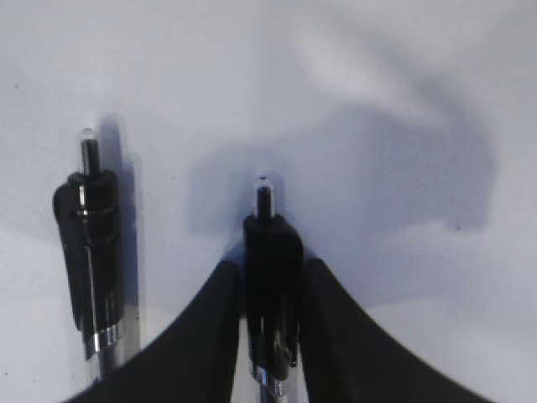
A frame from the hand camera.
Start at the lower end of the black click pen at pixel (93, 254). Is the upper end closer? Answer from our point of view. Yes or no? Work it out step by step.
Ends: upper (81, 136); lower (106, 378)
Axis, lower to upper (right, down, forward): [0.04, -0.93, -0.36]
Result: Yes.
